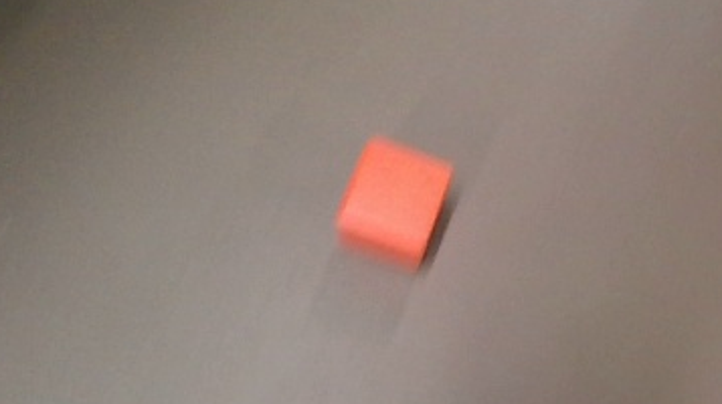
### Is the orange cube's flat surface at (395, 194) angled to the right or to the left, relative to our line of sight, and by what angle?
Right by 3 degrees

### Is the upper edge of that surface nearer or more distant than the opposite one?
More distant

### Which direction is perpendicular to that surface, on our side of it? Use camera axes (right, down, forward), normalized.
x=0.00, y=-0.27, z=-0.96

